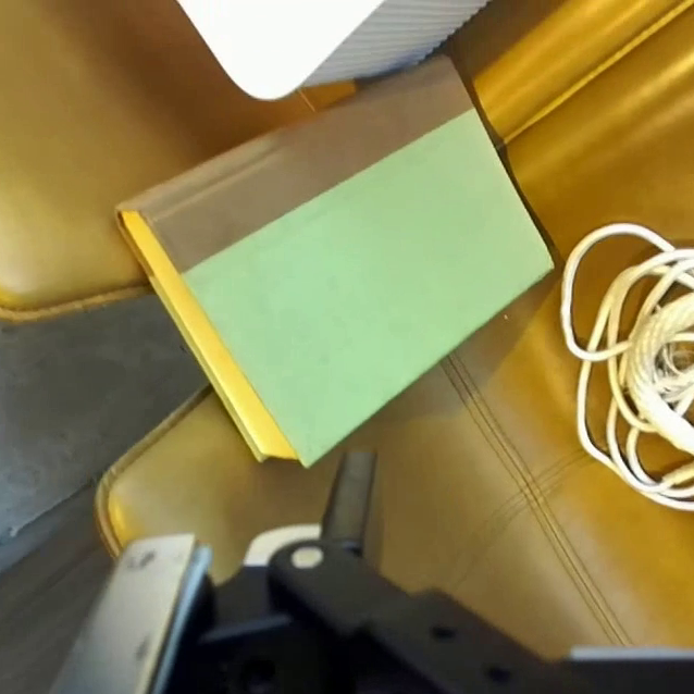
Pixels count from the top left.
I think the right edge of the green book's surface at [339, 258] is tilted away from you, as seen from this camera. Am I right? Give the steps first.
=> Normal (right, down, forward): [0.49, -0.17, -0.86]
Result: Yes
